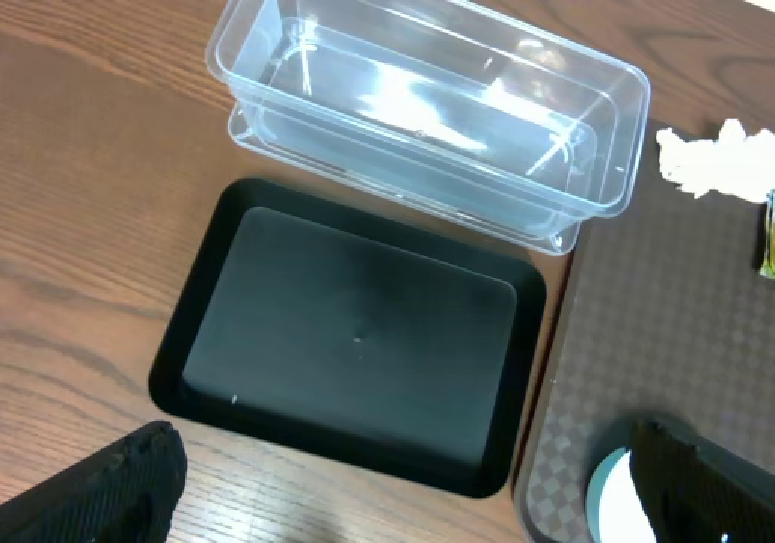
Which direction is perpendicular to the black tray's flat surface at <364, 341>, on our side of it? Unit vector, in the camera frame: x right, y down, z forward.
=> (0.10, -0.23, -0.97)
